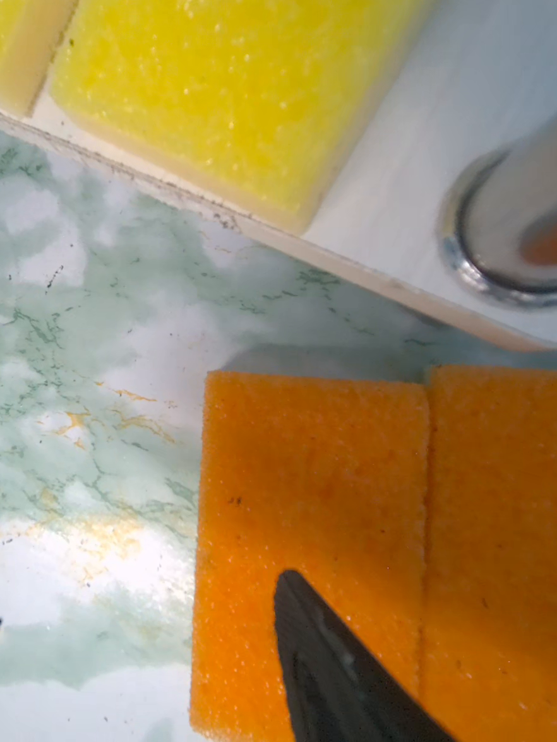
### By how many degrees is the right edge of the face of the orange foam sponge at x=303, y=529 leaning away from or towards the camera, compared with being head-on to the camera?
2 degrees towards the camera

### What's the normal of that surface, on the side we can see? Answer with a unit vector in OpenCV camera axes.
x=-0.06, y=-0.02, z=-1.00

